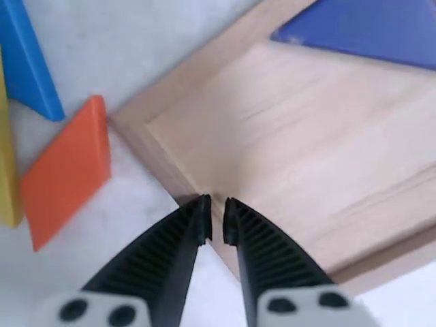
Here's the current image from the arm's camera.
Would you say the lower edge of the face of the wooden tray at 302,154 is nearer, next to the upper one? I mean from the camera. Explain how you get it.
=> Normal (right, down, forward): x=-0.03, y=0.35, z=-0.94
Result: No
